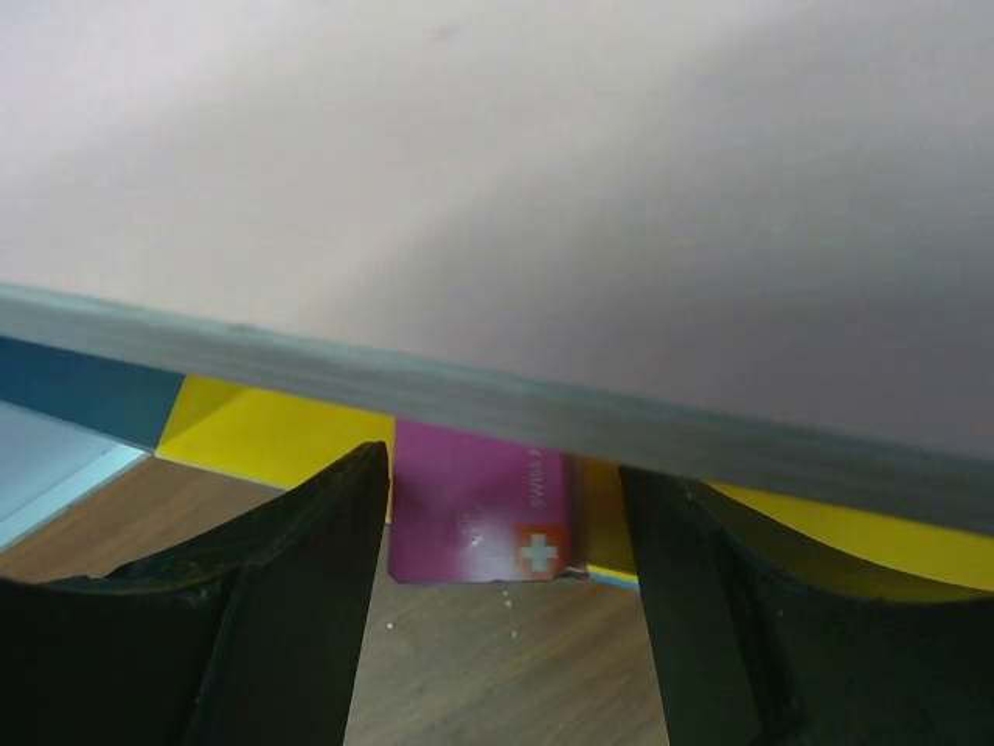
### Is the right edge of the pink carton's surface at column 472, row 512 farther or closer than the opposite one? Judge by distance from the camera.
closer

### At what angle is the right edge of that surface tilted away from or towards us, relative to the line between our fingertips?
towards us by 9°

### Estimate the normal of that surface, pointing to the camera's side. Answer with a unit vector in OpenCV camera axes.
x=-0.17, y=-0.32, z=-0.93

